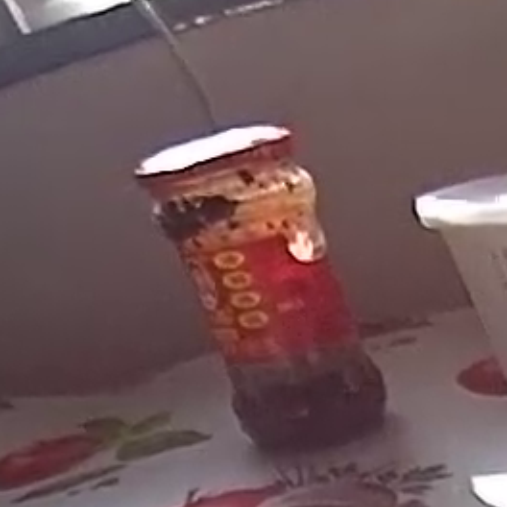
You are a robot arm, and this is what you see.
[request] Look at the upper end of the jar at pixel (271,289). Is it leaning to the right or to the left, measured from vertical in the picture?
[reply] Left
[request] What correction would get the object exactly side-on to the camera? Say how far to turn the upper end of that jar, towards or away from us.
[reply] Turn it 14° away from us
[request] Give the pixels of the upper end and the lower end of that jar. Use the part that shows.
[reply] (209,134) and (324,448)
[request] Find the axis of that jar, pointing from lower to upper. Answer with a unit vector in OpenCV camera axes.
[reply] (-0.29, -0.94, -0.20)
